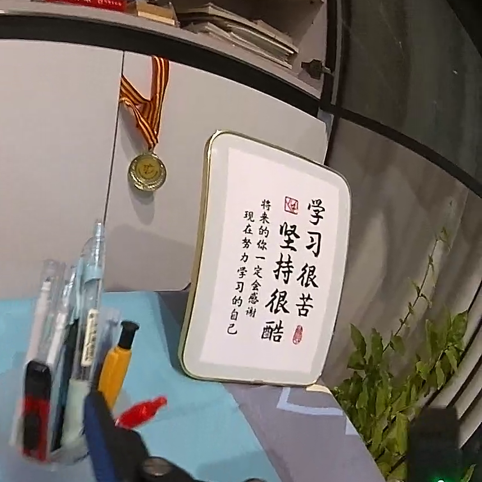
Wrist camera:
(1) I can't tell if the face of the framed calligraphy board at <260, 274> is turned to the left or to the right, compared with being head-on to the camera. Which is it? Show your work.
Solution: Normal (right, down, forward): [0.46, 0.01, -0.89]
Result: to the right
